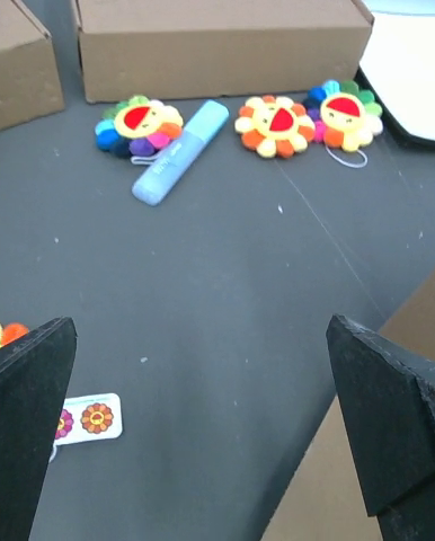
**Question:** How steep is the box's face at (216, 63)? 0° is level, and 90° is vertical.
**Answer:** 83°.

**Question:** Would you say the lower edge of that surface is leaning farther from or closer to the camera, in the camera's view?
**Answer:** Farther from the camera.

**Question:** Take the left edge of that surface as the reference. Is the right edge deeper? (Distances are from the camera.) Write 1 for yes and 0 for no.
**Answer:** 1

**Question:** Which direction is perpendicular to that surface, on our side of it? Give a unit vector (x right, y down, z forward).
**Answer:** (0.26, 0.76, -0.59)

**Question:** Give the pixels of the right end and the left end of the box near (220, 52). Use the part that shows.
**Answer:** (368, 52) and (76, 54)

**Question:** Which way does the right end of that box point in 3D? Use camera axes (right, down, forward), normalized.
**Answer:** (0.96, -0.12, 0.27)

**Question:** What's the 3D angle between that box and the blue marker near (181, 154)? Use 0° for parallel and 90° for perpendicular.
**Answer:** 48°.

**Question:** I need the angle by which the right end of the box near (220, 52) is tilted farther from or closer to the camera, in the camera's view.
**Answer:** 19° farther from the camera.

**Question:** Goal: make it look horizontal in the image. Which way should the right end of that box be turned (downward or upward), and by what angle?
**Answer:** 0°.

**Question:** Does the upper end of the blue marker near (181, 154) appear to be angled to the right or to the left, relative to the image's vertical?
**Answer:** To the right.

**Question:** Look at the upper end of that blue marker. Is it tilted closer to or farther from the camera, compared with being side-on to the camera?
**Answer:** Farther from the camera.

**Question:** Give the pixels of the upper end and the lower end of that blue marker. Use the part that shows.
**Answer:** (222, 104) and (141, 201)

